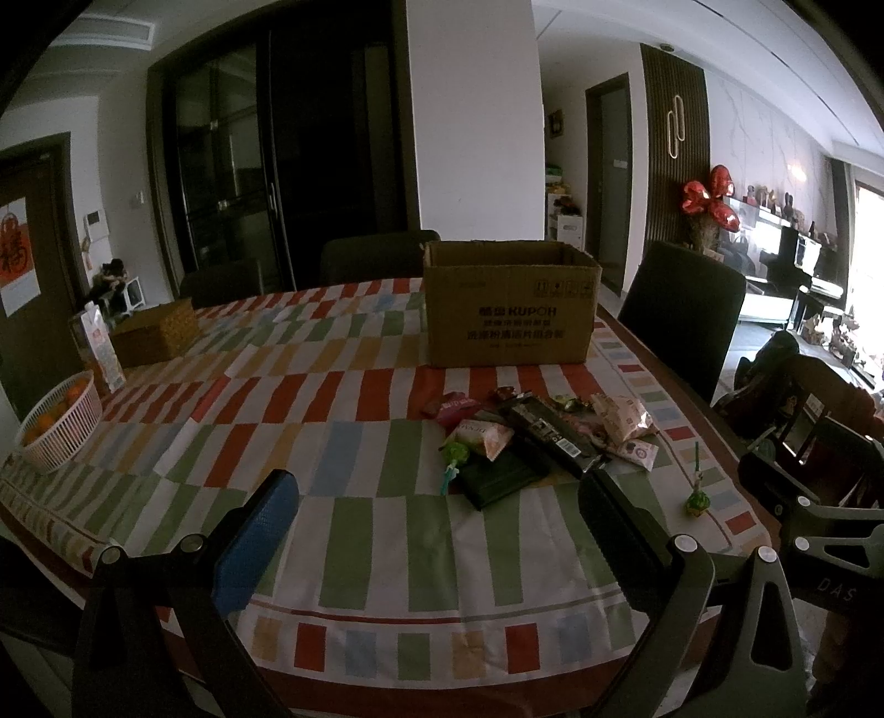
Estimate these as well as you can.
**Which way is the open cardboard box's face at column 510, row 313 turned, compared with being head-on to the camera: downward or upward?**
down

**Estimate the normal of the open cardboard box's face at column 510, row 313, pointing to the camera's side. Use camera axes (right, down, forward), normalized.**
x=-0.01, y=0.55, z=-0.84

